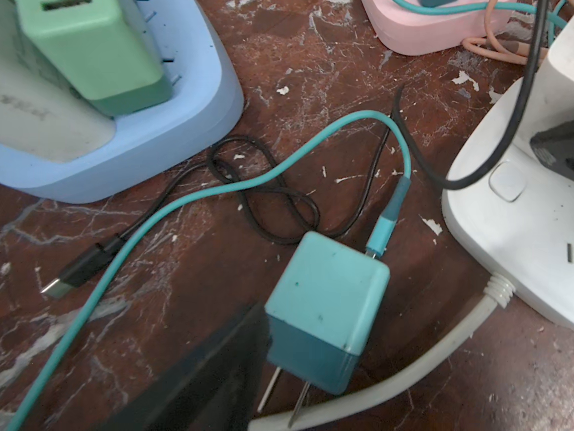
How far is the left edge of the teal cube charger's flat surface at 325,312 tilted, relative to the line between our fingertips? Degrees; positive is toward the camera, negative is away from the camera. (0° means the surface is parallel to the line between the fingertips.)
6
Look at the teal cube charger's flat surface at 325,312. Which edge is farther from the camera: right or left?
Left
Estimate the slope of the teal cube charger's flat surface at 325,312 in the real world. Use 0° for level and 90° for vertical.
3 degrees
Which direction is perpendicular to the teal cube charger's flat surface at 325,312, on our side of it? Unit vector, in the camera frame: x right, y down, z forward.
[-0.26, -0.26, -0.93]
